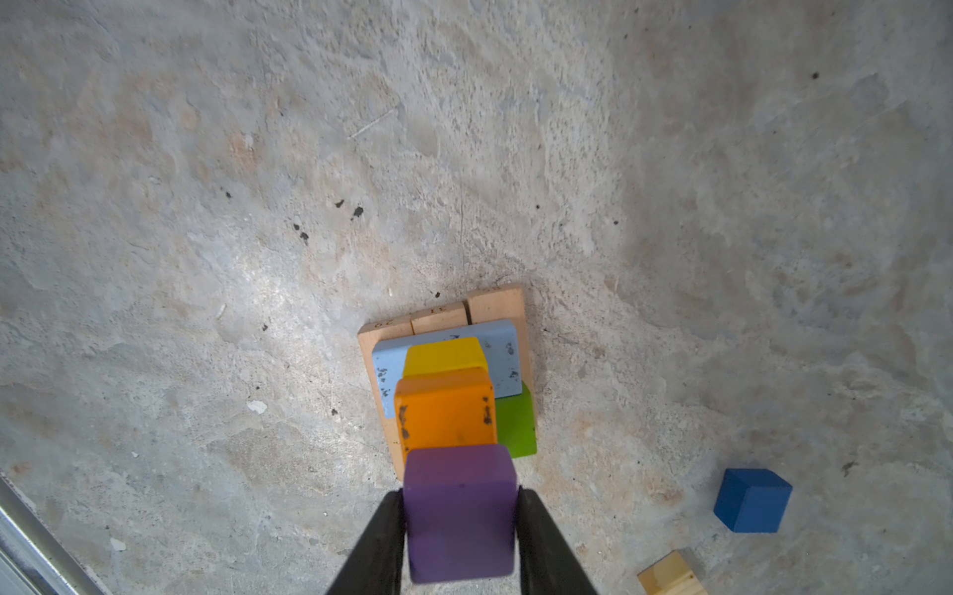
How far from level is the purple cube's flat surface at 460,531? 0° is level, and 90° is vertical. 4 degrees.
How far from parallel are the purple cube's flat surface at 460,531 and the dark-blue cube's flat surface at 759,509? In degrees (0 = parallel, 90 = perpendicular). 3 degrees.
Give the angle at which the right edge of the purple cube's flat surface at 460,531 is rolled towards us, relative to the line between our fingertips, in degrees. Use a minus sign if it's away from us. -1
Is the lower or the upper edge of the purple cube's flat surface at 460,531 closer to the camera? The upper edge.
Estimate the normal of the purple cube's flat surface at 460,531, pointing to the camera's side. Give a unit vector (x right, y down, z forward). x=0.08, y=0.14, z=-0.99
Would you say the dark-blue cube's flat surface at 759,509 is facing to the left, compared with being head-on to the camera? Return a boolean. False
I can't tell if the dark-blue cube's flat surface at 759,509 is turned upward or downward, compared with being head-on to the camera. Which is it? Downward.
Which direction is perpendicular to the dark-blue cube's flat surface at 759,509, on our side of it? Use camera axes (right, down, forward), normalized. x=0.12, y=0.17, z=-0.98
